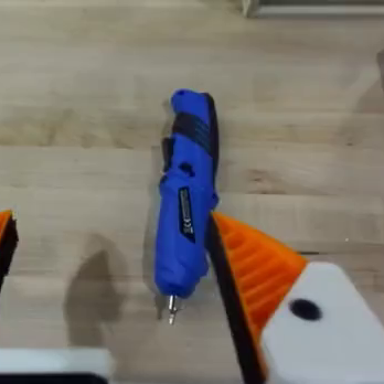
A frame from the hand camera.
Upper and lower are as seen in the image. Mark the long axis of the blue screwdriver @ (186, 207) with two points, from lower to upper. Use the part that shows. (172, 324) and (199, 90)
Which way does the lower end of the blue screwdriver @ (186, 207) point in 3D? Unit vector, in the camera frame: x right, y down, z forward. x=-0.11, y=0.94, z=-0.33
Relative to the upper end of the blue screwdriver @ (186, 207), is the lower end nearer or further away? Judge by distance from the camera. Nearer.
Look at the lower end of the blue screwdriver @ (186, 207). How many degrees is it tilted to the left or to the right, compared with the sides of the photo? 7 degrees left.
